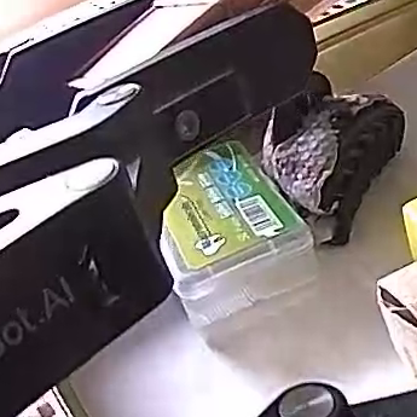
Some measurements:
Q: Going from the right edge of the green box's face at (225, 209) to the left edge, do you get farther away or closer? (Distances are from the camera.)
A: Farther away.
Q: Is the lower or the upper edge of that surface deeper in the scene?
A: Upper.
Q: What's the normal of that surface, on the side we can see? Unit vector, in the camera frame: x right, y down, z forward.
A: [-0.25, -0.81, -0.53]
